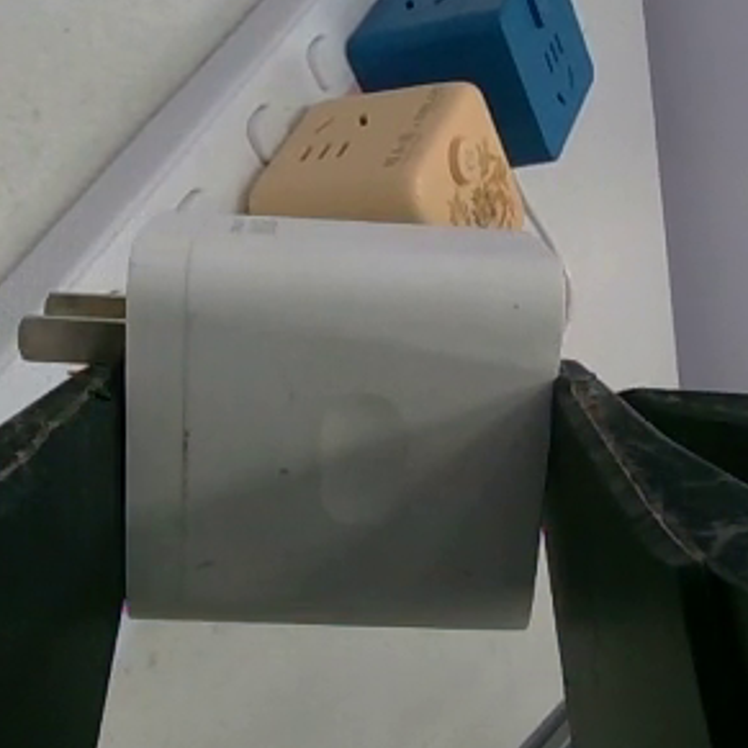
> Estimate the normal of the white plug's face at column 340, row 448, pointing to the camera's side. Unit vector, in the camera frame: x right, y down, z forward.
(0.05, 0.28, -0.96)
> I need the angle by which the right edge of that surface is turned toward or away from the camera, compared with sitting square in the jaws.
4° away.
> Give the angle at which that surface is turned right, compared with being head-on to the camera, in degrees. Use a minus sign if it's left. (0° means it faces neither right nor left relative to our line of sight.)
1
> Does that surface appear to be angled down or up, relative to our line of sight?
Down.
